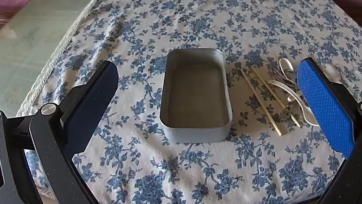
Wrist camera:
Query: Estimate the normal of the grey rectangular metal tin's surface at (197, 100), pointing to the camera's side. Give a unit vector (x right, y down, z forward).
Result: x=-0.07, y=-0.59, z=-0.80
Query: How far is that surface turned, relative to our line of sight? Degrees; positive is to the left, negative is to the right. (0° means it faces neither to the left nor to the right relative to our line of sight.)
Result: 2
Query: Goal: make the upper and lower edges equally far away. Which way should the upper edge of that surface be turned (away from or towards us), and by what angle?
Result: Turn it towards us by 36°
